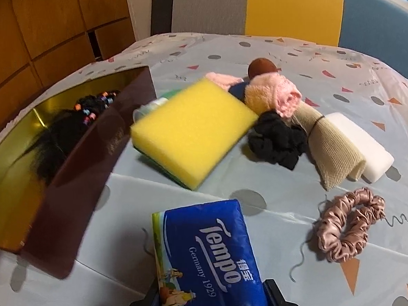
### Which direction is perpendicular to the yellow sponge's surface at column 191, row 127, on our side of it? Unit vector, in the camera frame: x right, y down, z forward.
x=0.24, y=-0.51, z=-0.82

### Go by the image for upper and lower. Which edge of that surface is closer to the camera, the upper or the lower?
lower

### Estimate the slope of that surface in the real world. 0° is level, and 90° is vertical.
24 degrees

